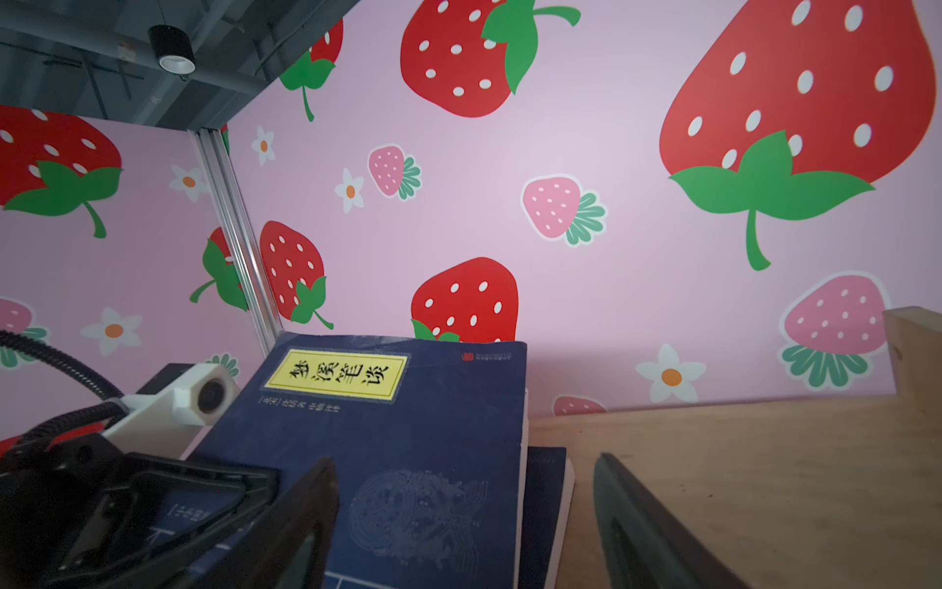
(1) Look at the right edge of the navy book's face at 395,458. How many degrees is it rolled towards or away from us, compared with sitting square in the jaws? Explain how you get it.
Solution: Normal (right, down, forward): x=-0.13, y=-0.76, z=-0.63
Line between the fingertips: x=1.00, y=0.00, z=0.03
Result: Towards by 9°.
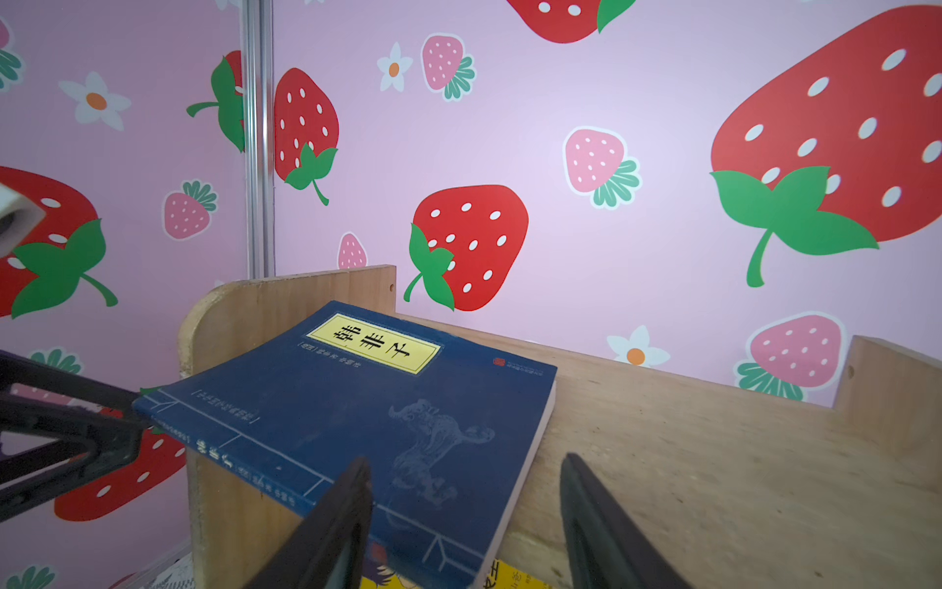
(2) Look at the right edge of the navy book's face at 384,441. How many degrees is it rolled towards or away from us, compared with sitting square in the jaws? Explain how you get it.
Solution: Normal (right, down, forward): x=0.04, y=-0.94, z=-0.34
Line between the fingertips: x=1.00, y=0.00, z=0.03
Result: Away by 2°.
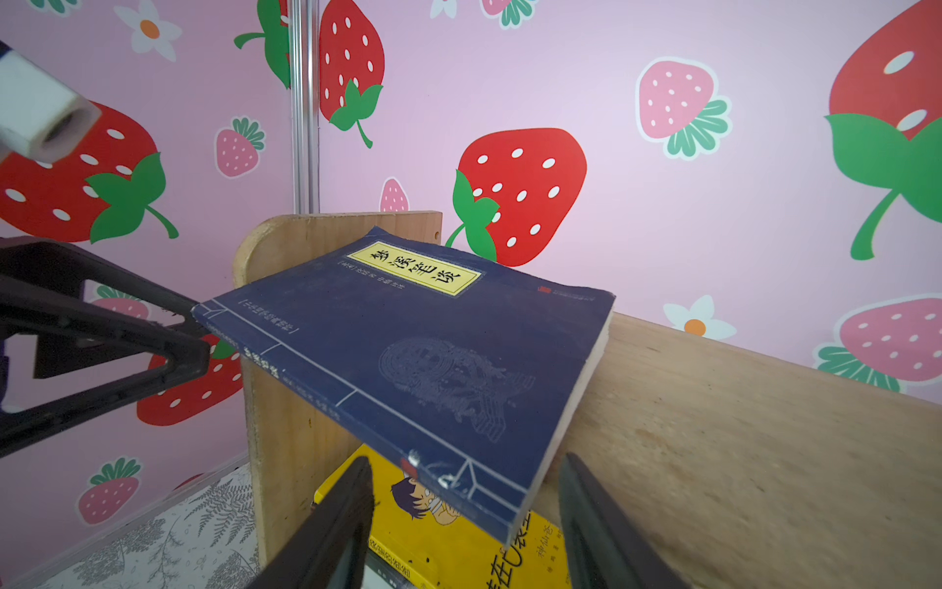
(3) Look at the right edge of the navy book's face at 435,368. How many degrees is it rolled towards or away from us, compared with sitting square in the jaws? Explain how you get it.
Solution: Normal (right, down, forward): x=-0.01, y=-0.88, z=-0.47
Line between the fingertips: x=1.00, y=0.00, z=0.03
Result: Towards by 1°.
